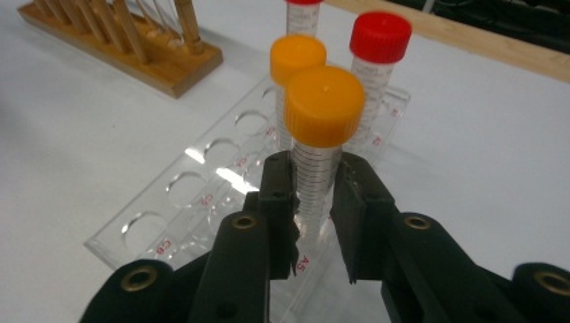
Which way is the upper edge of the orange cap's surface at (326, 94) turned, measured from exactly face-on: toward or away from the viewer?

Away

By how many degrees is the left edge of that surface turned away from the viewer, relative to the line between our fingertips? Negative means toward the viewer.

2

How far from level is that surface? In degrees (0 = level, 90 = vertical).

6 degrees

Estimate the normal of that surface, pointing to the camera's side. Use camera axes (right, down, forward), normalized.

x=-0.02, y=-0.50, z=-0.87

